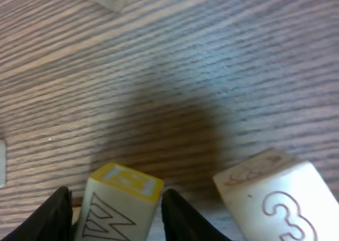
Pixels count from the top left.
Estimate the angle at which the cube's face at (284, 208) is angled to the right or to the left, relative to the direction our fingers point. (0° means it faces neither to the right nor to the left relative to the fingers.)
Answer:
16 degrees to the left.
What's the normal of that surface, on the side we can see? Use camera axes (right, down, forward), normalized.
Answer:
x=-0.06, y=0.05, z=-1.00
